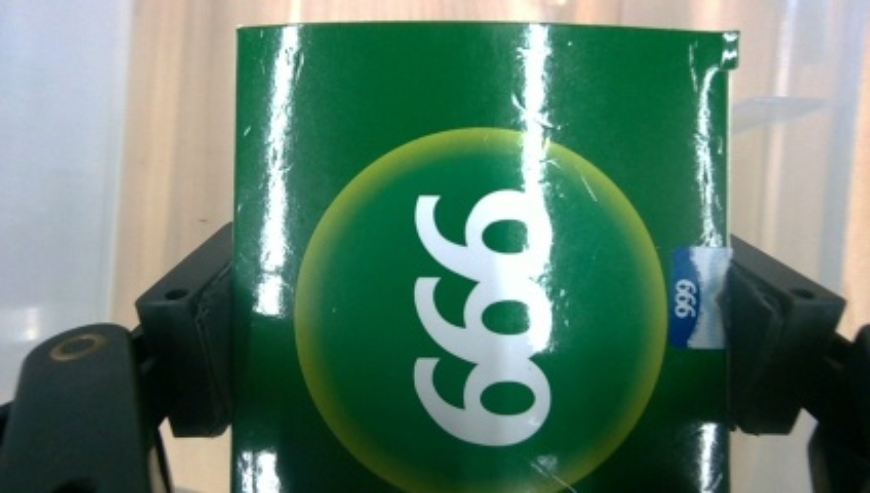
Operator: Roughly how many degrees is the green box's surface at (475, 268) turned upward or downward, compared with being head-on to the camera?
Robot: Downward by 5°
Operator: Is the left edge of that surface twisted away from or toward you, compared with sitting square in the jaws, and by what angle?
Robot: 0°
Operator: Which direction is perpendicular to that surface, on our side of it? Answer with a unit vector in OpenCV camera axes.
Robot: [0.00, 0.05, -1.00]
